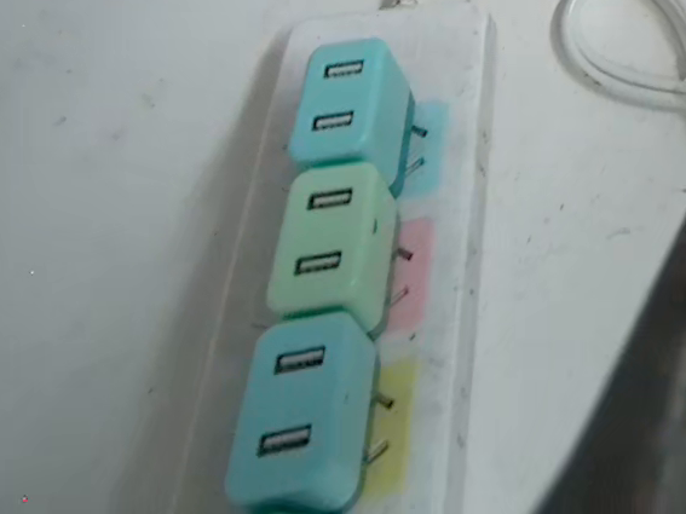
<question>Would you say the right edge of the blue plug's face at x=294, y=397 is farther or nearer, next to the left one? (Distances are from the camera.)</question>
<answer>Nearer.</answer>
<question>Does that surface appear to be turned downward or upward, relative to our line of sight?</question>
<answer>Up.</answer>
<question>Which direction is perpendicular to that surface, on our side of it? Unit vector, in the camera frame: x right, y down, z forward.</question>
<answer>[-0.30, -0.31, -0.90]</answer>
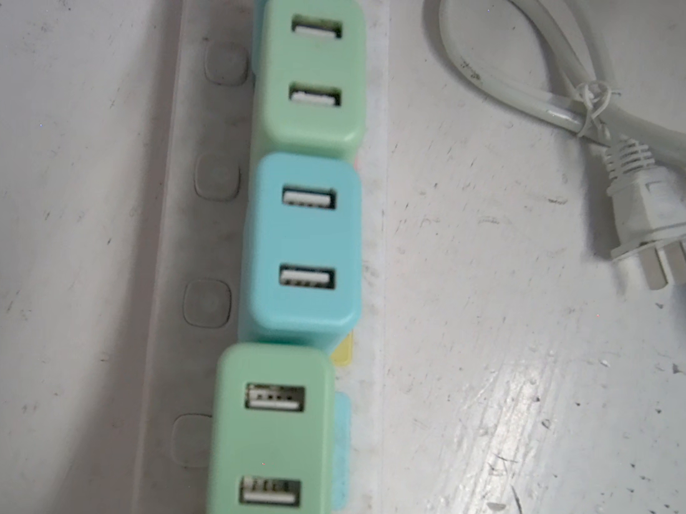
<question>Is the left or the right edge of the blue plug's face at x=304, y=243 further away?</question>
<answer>Right.</answer>
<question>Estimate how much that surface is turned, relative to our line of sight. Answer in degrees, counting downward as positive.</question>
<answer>-26</answer>
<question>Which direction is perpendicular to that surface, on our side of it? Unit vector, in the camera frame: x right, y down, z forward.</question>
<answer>[0.24, -0.40, -0.88]</answer>
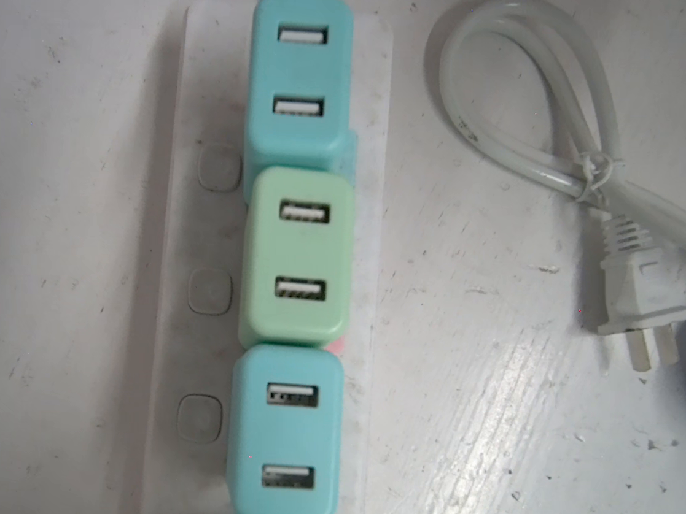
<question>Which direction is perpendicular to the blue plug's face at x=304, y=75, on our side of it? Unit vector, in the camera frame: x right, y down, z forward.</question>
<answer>[0.20, -0.27, -0.94]</answer>
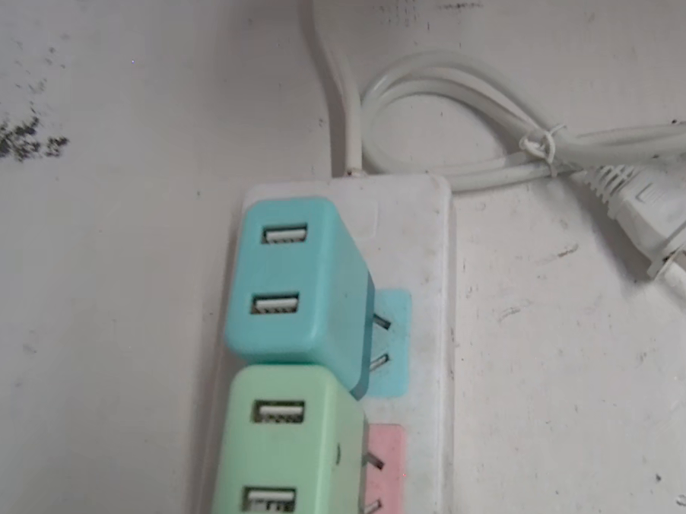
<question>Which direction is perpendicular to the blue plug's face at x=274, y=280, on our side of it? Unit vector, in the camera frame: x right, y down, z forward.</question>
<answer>[-0.24, -0.47, -0.85]</answer>
